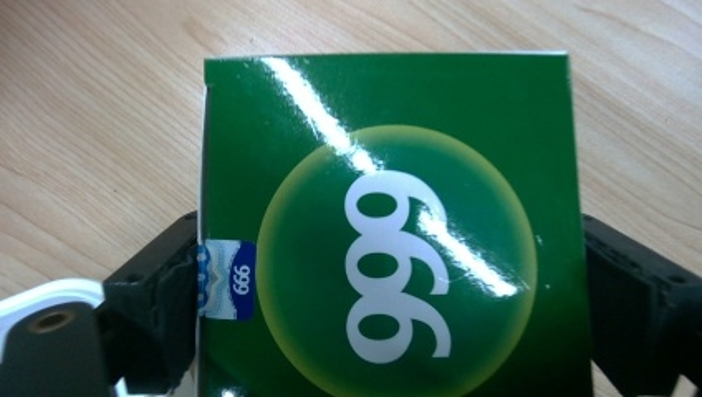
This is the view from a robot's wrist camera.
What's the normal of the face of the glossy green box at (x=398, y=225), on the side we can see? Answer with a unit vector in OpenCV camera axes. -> x=0.00, y=-0.07, z=-1.00
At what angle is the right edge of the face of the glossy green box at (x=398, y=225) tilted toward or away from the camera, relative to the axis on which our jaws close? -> toward by 1 degree
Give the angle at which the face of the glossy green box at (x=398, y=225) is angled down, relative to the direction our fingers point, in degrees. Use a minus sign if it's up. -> -22
